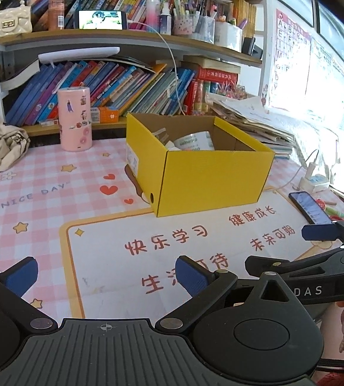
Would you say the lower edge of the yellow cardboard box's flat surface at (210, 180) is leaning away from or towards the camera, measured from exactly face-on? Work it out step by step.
Normal (right, down, forward): (0.39, 0.57, -0.73)
Result: away from the camera

